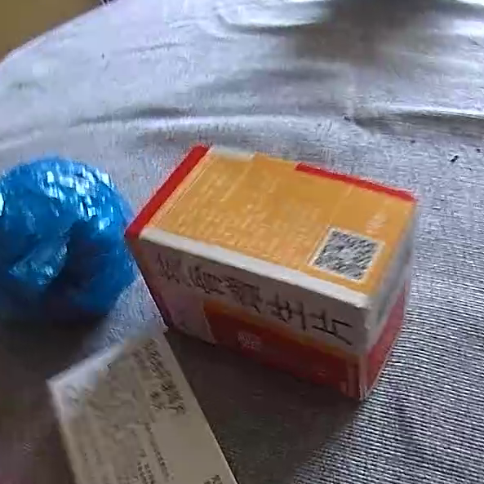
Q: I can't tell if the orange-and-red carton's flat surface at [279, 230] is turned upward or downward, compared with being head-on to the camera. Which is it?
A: up
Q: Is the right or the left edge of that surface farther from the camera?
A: left
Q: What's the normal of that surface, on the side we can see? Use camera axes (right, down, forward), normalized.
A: (-0.22, -0.67, -0.71)
